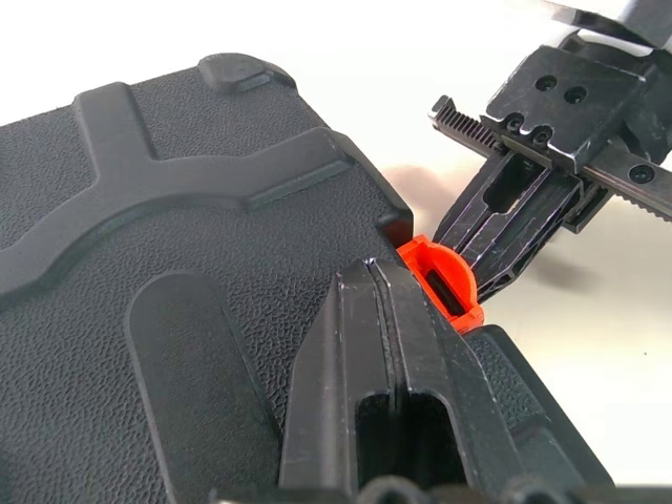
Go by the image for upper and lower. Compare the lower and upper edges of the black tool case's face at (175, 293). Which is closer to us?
The lower edge
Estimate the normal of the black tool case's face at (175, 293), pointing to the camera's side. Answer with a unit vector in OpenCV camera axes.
x=-0.01, y=-0.49, z=-0.87
